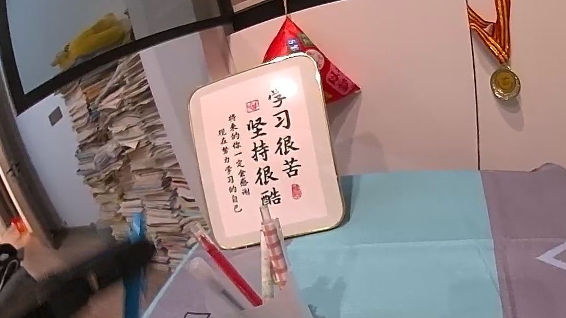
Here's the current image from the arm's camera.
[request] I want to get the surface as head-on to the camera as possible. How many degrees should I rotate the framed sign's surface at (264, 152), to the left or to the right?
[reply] Turn it to the right by 19 degrees.
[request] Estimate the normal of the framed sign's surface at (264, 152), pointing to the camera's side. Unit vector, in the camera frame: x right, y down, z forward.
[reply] x=-0.27, y=-0.04, z=-0.96
